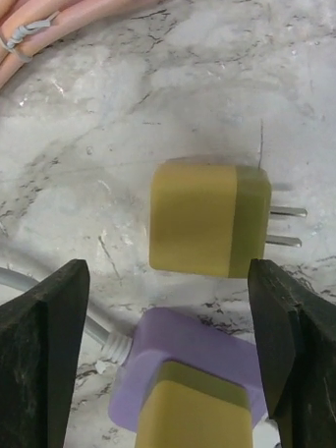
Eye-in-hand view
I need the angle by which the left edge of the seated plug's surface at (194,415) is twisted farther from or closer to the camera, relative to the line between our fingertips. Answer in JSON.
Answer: {"direction": "closer", "degrees": 20}
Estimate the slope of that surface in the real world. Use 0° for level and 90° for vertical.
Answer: 85°
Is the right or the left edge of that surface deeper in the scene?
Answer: the right edge
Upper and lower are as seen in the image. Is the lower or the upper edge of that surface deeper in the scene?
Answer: the upper edge
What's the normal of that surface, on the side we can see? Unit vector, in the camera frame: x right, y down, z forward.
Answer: (0.32, -0.82, -0.47)
